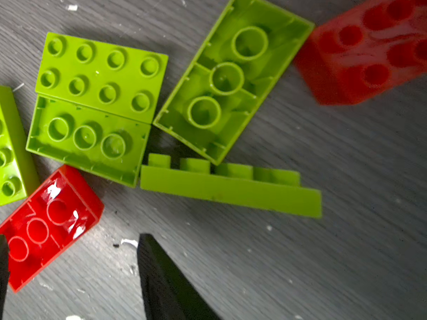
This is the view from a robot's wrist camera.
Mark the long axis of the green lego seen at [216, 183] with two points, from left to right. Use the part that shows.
[140, 172] and [321, 199]
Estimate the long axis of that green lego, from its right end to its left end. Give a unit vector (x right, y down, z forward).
(-0.96, -0.08, -0.27)
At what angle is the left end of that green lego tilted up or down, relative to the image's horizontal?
8 degrees up
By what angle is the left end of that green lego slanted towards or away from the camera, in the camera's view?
17 degrees towards
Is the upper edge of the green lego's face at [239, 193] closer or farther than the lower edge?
Closer
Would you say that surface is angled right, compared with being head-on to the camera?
Yes
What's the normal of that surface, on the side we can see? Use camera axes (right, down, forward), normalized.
(0.25, 0.12, -0.96)
